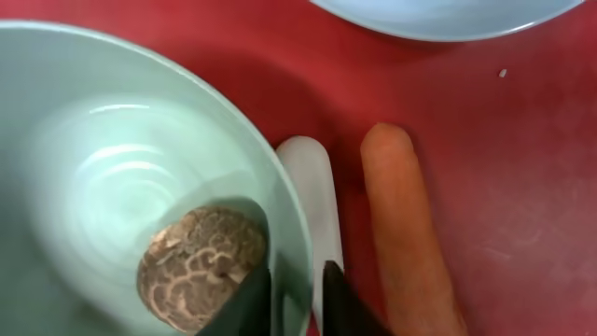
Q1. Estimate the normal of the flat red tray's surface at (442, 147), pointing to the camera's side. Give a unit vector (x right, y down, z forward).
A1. x=0.11, y=0.19, z=-0.98

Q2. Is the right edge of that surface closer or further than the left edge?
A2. further

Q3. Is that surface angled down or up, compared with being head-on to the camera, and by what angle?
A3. 9° down

